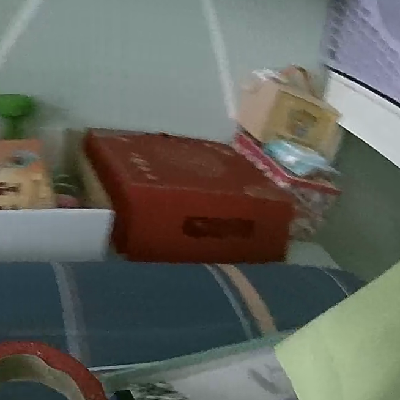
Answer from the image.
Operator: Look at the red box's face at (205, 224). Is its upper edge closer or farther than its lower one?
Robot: closer
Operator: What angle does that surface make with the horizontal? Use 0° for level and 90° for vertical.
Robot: 68 degrees
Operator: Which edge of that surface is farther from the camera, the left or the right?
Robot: the right edge
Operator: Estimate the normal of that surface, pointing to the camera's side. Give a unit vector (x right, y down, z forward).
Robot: x=0.54, y=0.16, z=-0.83
